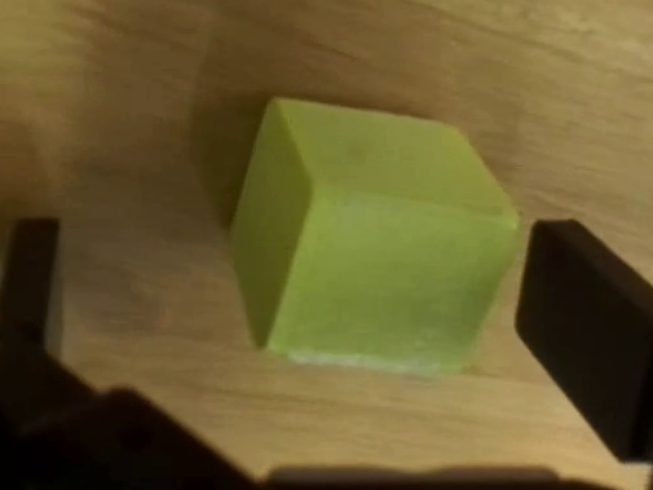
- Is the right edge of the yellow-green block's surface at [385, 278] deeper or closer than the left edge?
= deeper
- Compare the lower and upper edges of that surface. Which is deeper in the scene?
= lower
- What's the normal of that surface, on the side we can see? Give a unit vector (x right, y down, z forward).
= x=0.29, y=0.43, z=-0.85
